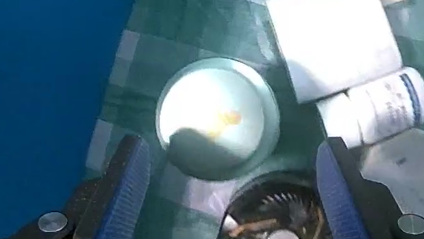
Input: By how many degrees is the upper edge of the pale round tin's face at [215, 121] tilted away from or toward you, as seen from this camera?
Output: Toward me by 1 degree.
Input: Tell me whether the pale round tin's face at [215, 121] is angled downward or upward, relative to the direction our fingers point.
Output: Upward.
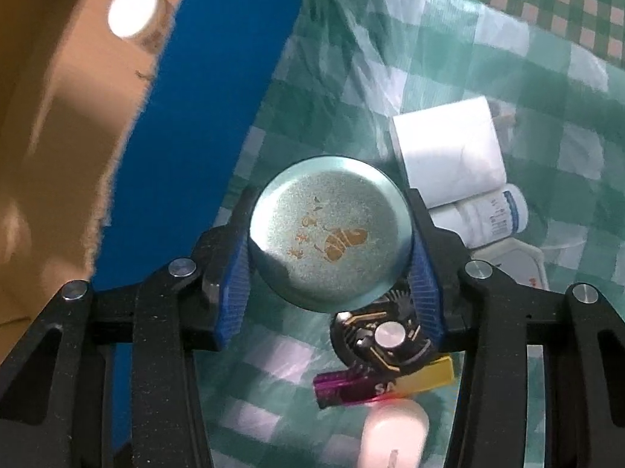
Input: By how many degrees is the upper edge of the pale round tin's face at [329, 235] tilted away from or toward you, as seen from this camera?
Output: Toward me by 3 degrees.
